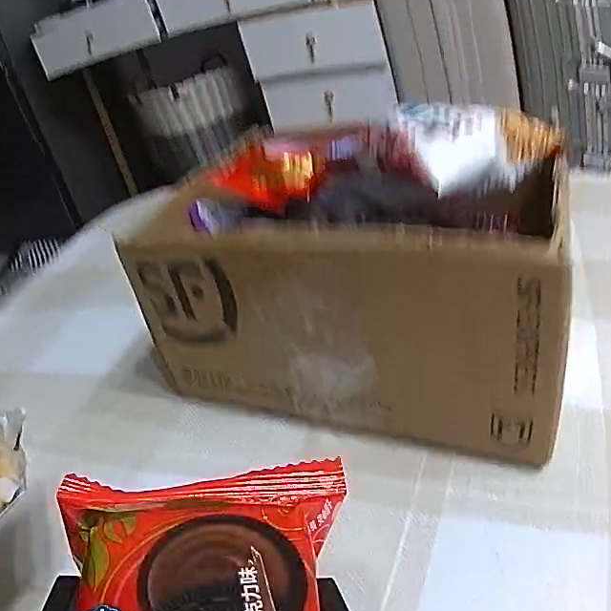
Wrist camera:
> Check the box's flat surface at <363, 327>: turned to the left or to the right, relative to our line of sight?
to the left
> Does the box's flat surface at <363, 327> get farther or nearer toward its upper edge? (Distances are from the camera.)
nearer
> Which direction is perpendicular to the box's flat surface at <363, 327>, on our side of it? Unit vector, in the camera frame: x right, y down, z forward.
(-0.43, 0.51, -0.74)
